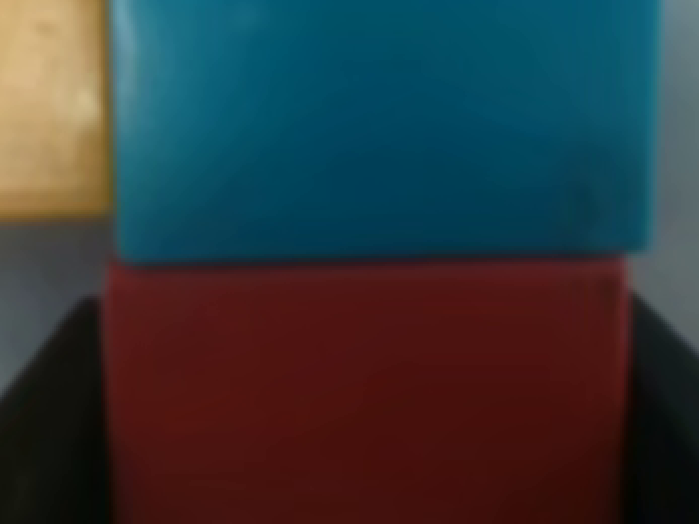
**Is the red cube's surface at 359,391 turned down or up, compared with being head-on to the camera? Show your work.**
Normal (right, down, forward): (0.07, 0.35, -0.93)
Result: down

